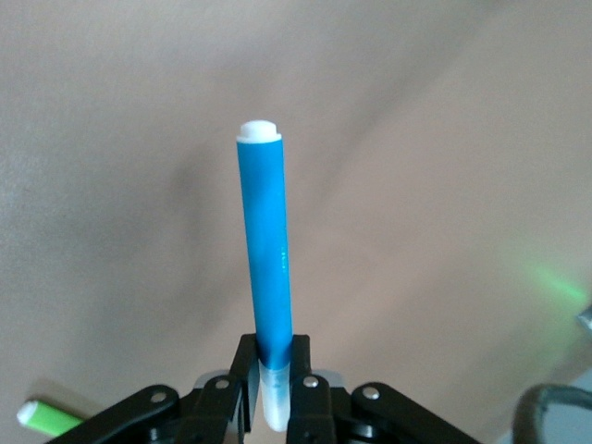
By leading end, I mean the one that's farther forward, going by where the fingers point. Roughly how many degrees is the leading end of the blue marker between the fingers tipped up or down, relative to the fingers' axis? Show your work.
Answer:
Ends: lower x=279, y=431; upper x=260, y=120
Axis, upper to lower (right, down, forward): x=0.02, y=0.92, z=0.40
Fingers: x=0.00, y=-0.11, z=0.99
Result: down by 73°
